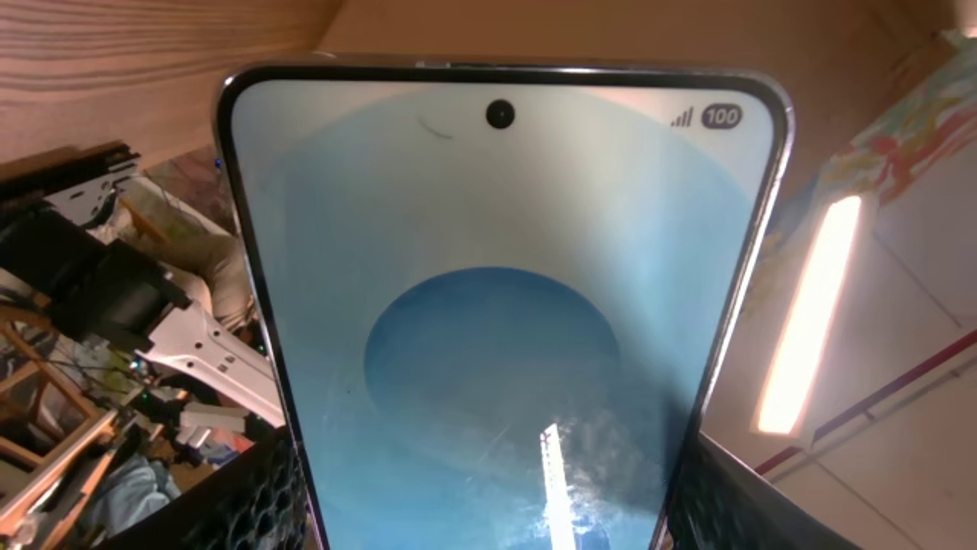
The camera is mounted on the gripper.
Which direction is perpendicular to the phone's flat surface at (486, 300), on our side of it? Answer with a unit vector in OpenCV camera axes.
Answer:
x=-0.01, y=0.46, z=-0.89
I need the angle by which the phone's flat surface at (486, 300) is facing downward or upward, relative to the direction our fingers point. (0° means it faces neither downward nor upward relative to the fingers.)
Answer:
Downward by 2 deg
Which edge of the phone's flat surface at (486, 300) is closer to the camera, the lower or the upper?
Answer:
The upper edge
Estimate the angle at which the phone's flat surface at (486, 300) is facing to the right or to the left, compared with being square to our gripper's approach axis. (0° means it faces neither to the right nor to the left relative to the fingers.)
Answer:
0 deg
